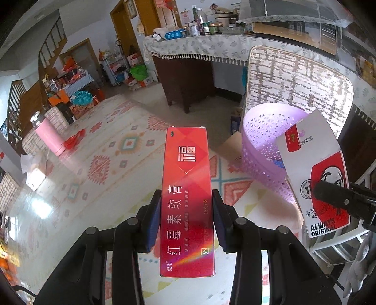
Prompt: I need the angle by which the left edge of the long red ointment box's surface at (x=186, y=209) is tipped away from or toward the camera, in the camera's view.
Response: 1° toward the camera

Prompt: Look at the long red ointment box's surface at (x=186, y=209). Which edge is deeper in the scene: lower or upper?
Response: the upper edge

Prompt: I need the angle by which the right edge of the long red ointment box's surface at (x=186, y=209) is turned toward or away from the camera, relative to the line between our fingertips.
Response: 0°

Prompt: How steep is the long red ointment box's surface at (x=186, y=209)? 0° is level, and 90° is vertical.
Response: 15°

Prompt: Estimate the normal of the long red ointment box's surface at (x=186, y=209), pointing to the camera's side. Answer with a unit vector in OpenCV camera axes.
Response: [0.02, -0.53, -0.85]

